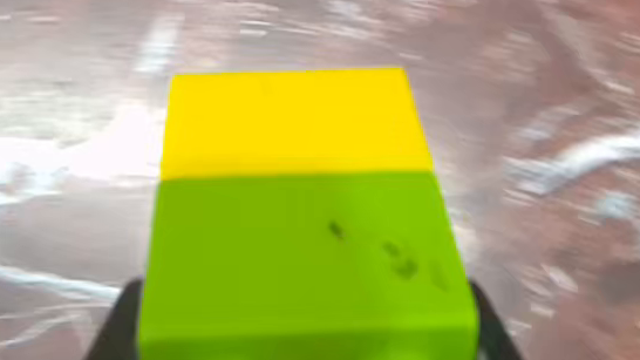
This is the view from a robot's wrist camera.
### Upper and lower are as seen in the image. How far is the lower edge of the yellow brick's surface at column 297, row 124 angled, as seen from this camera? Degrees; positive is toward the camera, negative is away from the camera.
52

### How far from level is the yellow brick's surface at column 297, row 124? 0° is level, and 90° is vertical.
73 degrees

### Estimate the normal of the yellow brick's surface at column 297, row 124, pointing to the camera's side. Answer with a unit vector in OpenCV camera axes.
[0.00, -0.75, -0.66]

